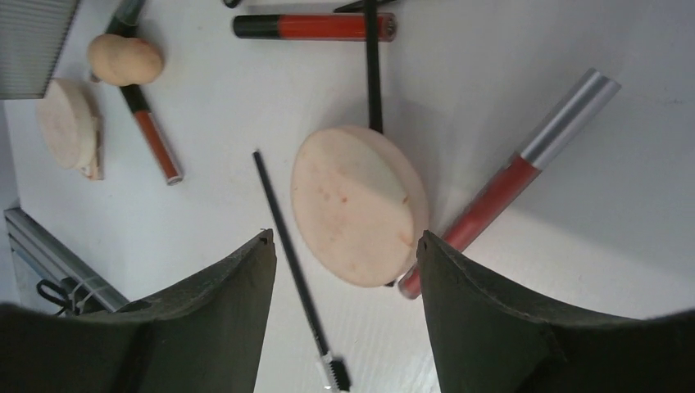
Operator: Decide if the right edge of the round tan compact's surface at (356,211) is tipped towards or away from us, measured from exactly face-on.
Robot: towards us
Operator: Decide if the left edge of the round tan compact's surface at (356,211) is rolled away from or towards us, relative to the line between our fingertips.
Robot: away from us
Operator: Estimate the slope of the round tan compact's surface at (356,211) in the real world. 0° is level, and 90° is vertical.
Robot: 11°
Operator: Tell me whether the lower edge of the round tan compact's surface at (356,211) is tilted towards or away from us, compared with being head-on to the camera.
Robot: away from us
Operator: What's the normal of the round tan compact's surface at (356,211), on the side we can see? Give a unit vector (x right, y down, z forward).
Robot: x=-0.66, y=0.29, z=-0.69
